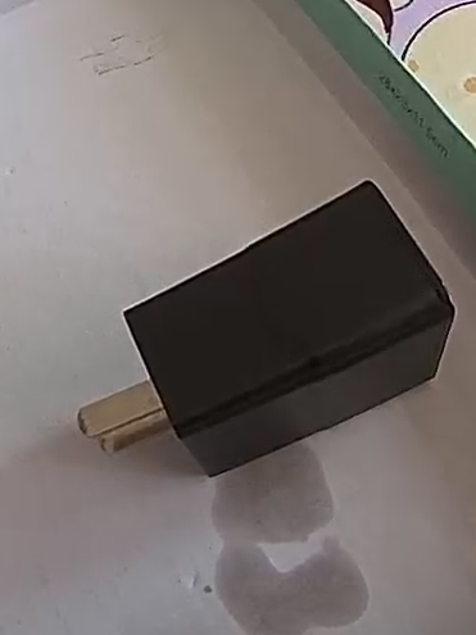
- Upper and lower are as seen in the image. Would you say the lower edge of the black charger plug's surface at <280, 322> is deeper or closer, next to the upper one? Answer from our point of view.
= closer
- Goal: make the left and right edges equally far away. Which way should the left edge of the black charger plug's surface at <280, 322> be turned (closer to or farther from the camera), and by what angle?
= turn it closer to the camera by 3 degrees
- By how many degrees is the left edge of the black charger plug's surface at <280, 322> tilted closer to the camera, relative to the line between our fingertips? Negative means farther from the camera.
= -9
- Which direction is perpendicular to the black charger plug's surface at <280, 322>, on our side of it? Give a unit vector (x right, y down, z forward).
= [-0.10, -0.38, -0.92]
